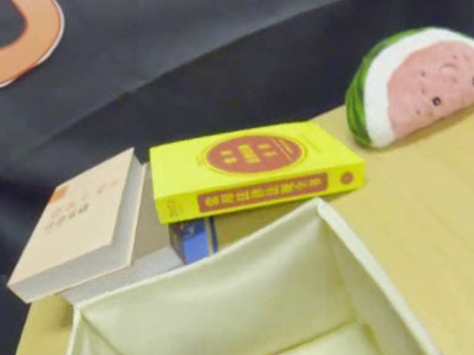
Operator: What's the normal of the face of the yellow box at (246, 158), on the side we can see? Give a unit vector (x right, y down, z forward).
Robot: [-0.10, -0.86, -0.50]
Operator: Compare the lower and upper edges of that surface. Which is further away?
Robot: the upper edge
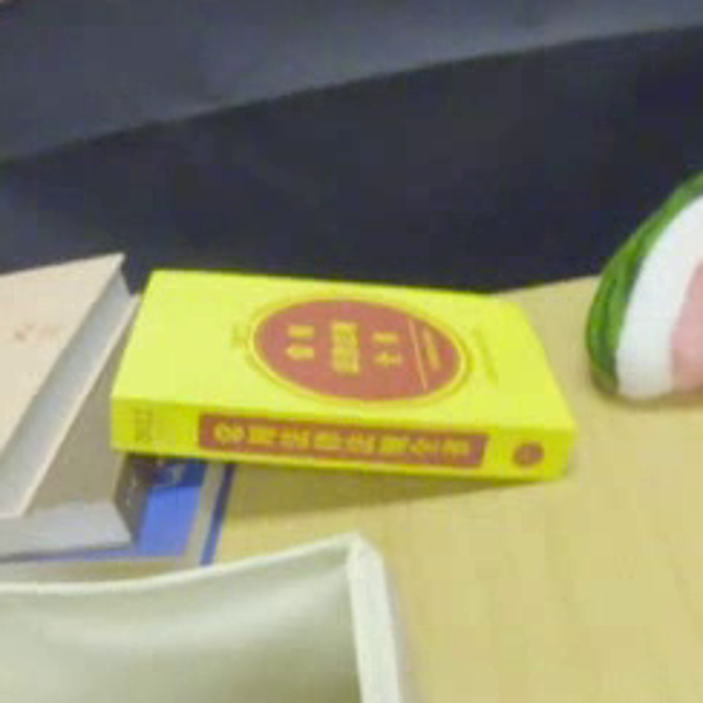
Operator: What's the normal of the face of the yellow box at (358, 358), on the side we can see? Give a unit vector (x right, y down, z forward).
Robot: [0.12, -0.82, -0.56]
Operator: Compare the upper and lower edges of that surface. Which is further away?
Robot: the upper edge
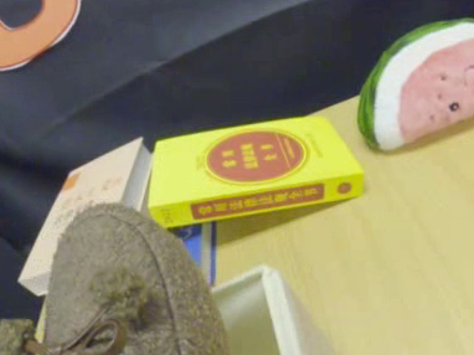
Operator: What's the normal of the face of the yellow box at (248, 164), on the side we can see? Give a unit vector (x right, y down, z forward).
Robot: [-0.13, -0.78, -0.61]
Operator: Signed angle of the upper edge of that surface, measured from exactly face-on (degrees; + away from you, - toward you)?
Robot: 54
